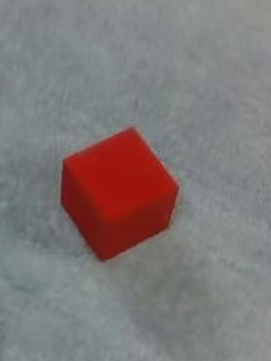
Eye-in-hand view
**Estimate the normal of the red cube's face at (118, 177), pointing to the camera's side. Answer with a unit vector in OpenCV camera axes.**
x=0.10, y=-0.57, z=-0.82

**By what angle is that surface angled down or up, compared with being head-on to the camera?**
35 deg up.

